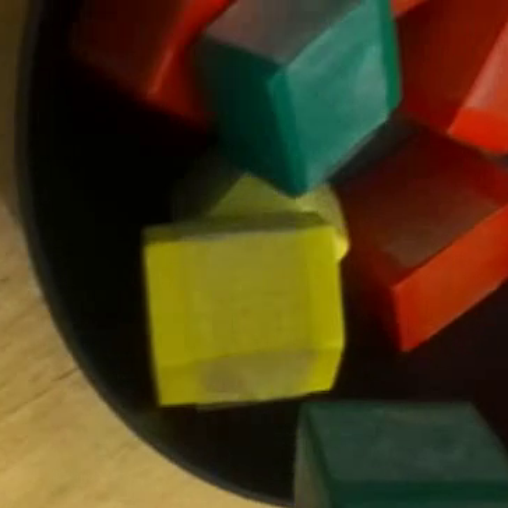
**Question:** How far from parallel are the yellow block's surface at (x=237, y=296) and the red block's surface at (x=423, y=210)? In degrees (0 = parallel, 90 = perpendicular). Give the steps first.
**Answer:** Normal (right, down, forward): [0.21, -0.04, -0.98]
Other normal: [-0.29, -0.61, -0.74]
Result: 47°

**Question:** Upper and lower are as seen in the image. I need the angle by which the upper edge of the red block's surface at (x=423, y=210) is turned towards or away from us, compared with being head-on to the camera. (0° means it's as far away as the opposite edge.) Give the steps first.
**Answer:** Normal (right, down, forward): [-0.29, -0.61, -0.74]
Result: away by 41°

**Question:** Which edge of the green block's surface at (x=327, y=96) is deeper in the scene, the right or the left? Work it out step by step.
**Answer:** Normal (right, down, forward): [0.55, 0.33, -0.76]
Result: right

